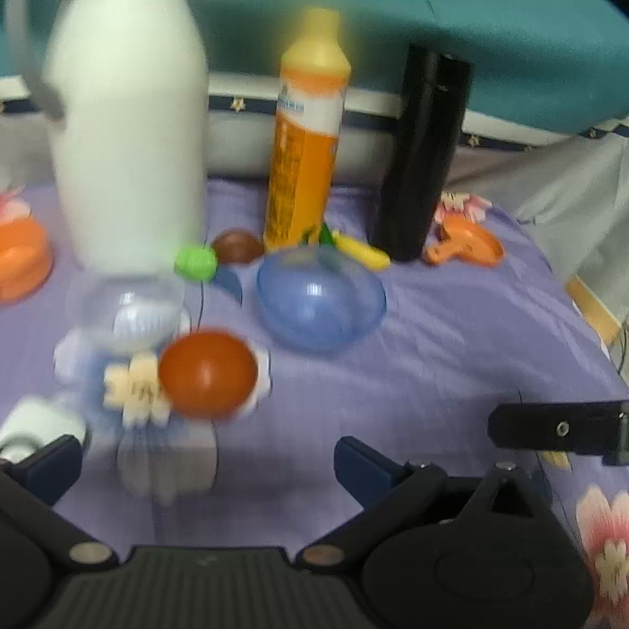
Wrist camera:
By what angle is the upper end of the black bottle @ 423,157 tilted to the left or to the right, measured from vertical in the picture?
right by 15 deg
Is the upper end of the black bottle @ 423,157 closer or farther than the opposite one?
closer
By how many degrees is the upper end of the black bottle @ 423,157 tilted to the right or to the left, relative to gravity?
left by 1 deg
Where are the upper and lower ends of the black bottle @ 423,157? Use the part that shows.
447,55 and 391,258
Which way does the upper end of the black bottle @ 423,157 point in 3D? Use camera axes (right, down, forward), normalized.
[0.21, -0.72, -0.66]
